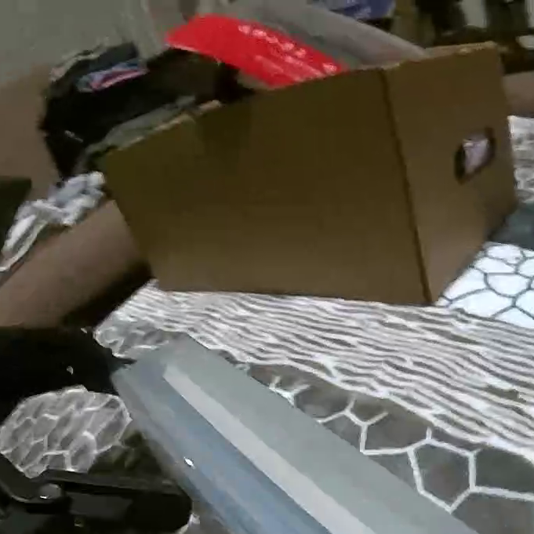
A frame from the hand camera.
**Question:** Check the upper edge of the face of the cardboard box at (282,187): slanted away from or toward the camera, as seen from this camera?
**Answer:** toward

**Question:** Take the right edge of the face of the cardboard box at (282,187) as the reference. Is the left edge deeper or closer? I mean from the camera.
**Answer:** deeper

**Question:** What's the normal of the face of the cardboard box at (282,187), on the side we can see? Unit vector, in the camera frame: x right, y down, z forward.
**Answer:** [-0.59, 0.52, -0.61]

